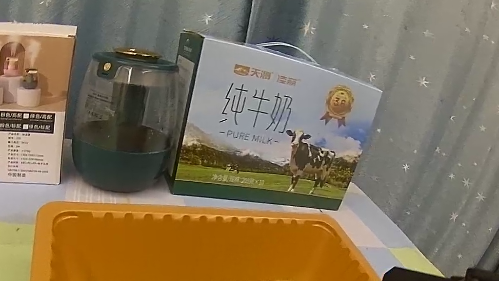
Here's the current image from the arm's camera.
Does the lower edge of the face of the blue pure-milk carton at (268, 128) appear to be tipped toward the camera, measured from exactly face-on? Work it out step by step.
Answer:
Normal (right, down, forward): [0.35, 0.33, -0.87]
Result: no
